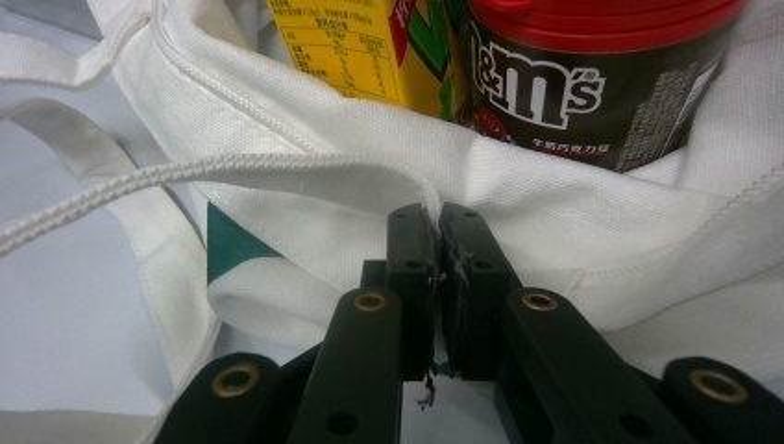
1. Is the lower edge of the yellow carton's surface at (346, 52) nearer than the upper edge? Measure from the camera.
No
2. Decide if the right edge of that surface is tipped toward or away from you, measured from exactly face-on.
Toward
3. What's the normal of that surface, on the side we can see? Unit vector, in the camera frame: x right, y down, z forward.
(-0.46, 0.77, -0.44)
